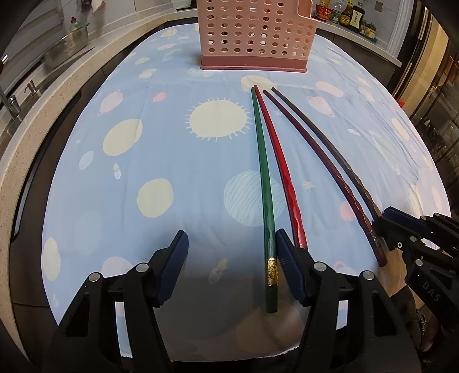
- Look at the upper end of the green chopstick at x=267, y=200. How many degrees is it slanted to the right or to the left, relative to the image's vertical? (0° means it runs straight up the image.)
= 5 degrees left
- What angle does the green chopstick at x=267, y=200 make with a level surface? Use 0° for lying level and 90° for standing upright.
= 1 degree
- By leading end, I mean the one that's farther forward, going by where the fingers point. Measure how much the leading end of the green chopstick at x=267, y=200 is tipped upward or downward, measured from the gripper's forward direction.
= 47 degrees up
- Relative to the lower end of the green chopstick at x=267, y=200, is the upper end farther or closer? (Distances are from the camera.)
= farther
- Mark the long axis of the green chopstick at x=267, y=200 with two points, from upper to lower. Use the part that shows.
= x=252, y=87 and x=271, y=313
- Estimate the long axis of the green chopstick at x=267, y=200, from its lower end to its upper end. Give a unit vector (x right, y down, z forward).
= (0.01, -0.89, 0.46)
